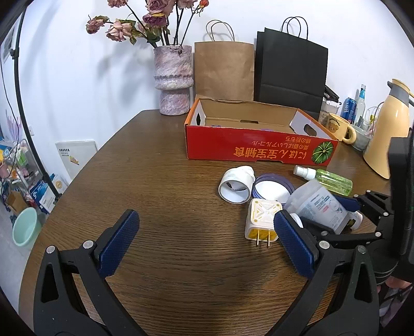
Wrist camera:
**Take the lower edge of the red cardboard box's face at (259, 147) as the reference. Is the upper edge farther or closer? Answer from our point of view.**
closer

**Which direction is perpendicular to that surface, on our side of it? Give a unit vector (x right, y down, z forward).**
x=-0.04, y=0.65, z=-0.76

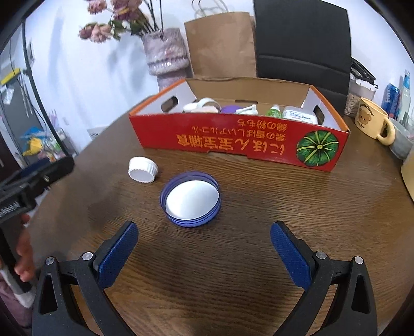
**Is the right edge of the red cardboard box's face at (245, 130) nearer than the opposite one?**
yes

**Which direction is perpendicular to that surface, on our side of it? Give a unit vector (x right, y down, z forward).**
x=-0.31, y=0.72, z=-0.61

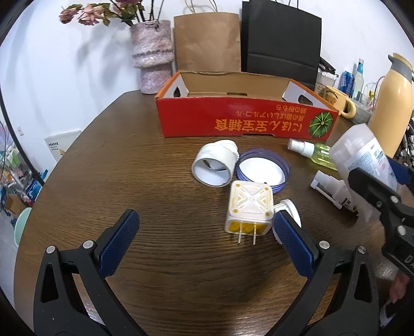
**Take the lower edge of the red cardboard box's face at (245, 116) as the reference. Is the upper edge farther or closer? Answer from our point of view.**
closer

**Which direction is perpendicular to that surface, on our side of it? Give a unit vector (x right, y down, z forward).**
x=0.02, y=0.75, z=-0.67

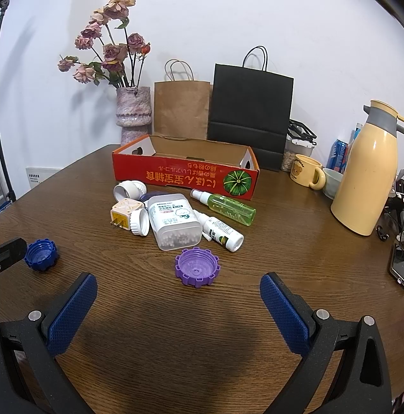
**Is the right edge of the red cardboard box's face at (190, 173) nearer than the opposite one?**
yes

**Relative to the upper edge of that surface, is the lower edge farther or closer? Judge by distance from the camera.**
farther

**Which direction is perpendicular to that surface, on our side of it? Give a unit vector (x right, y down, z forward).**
x=-0.14, y=0.55, z=-0.82

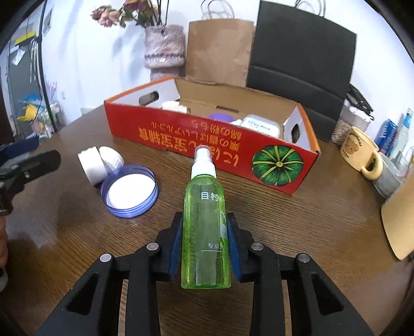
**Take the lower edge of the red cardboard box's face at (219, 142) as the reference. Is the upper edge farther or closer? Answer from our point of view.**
closer

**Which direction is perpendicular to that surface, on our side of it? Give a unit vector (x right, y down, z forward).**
x=-0.39, y=0.63, z=-0.67

